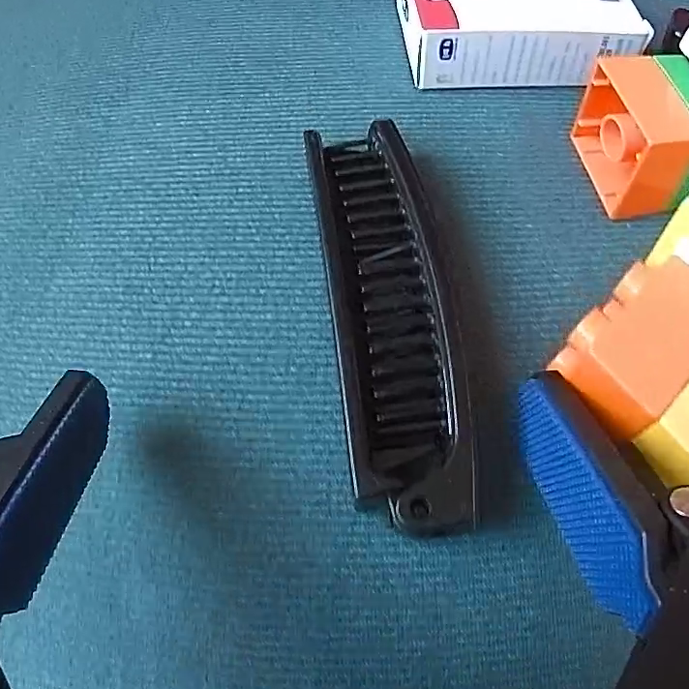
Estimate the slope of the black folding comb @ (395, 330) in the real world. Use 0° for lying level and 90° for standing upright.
2°.

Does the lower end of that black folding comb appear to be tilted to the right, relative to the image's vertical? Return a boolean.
True

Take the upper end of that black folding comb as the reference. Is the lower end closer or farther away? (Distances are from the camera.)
Closer.

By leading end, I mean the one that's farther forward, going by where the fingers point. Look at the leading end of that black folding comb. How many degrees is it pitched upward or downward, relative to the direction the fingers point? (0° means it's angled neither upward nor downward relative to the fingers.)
Up by 39°.

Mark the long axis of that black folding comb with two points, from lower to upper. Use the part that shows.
(421, 539) and (362, 120)

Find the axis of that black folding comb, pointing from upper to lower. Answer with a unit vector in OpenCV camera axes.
x=0.09, y=0.92, z=-0.39

